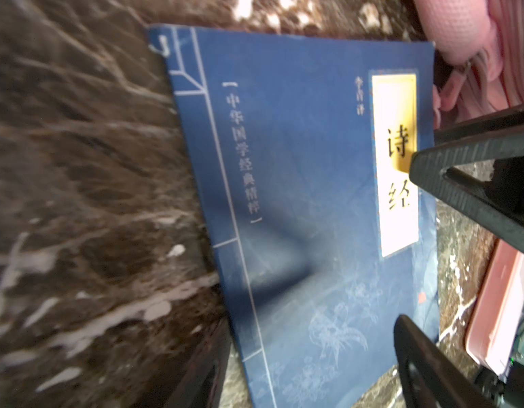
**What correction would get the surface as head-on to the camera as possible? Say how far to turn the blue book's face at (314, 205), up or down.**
turn it up by 11°

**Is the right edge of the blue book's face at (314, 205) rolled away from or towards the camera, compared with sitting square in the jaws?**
away

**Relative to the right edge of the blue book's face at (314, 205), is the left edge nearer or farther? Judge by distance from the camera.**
nearer

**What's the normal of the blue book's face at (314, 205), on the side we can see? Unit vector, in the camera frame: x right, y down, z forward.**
(0.31, 0.16, -0.94)

